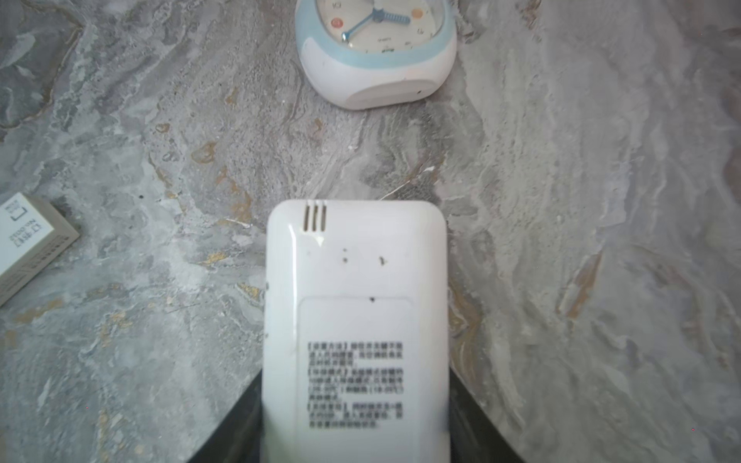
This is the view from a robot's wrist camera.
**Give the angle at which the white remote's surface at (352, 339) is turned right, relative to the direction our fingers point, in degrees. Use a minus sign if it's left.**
-1

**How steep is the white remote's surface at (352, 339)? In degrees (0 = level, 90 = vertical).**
10°

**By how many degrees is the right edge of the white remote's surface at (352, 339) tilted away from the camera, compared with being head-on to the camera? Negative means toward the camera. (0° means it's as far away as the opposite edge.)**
0

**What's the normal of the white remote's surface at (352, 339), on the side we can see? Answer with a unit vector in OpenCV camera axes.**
[0.07, -0.10, -0.99]

